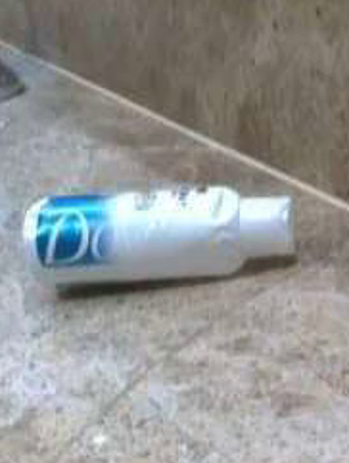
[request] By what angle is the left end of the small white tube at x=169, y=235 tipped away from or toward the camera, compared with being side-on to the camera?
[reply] Away by 15°.
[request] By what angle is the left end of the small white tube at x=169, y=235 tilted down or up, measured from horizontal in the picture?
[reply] Down by 4°.
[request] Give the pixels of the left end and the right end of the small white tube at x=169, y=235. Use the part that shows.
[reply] x=23, y=245 and x=292, y=227
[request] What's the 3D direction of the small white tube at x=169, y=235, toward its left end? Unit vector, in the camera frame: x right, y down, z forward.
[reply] x=-0.97, y=0.07, z=0.25
